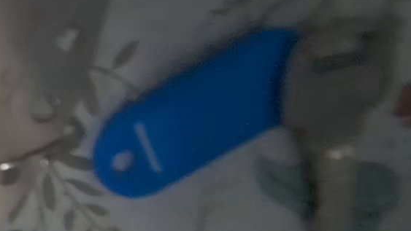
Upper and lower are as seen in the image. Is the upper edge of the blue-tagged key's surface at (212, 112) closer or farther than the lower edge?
closer
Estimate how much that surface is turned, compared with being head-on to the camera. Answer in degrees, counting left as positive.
-43
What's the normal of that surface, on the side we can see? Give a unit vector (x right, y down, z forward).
(0.65, 0.24, -0.72)
